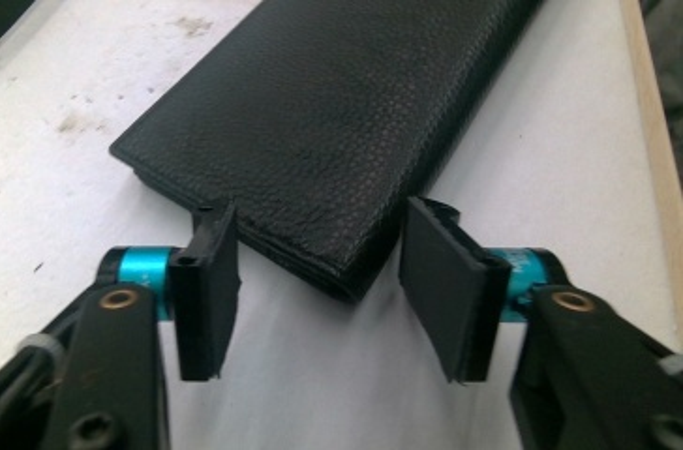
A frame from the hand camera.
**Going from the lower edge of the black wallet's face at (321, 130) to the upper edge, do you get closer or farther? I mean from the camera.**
Farther.

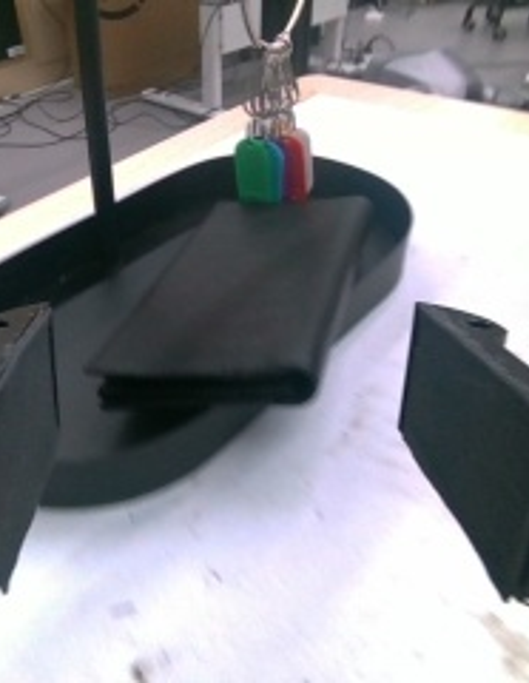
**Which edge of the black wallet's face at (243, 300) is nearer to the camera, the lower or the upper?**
Lower.

